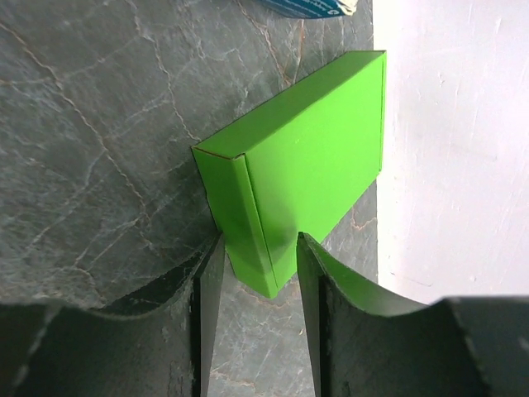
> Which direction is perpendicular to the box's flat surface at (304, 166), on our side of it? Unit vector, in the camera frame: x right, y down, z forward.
x=0.76, y=0.28, z=-0.59
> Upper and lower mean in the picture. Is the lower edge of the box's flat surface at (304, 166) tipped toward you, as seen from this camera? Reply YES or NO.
NO
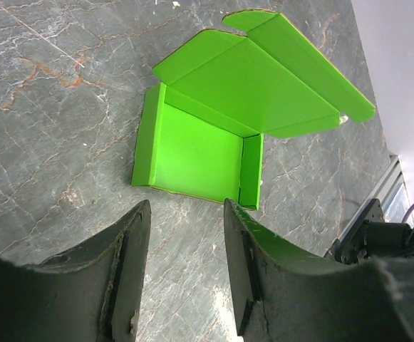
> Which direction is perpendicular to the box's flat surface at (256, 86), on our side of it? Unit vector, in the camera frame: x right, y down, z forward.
x=-0.11, y=0.97, z=-0.23
